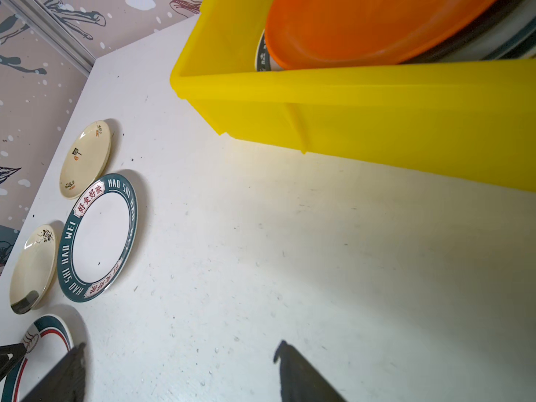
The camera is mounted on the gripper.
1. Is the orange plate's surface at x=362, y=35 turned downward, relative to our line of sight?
no
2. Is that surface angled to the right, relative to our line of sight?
no
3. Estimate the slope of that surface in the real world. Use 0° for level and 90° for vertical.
5 deg
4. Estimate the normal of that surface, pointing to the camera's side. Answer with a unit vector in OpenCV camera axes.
[-0.26, -0.44, -0.86]
